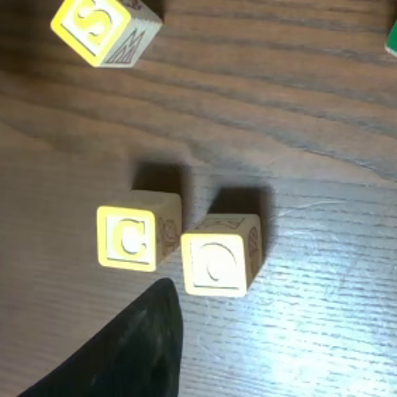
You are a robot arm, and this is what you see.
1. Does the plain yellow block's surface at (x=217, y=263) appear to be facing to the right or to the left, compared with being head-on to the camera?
Left.
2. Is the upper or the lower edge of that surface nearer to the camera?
Upper.
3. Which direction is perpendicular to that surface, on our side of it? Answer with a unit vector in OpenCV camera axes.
x=-0.35, y=0.30, z=-0.89
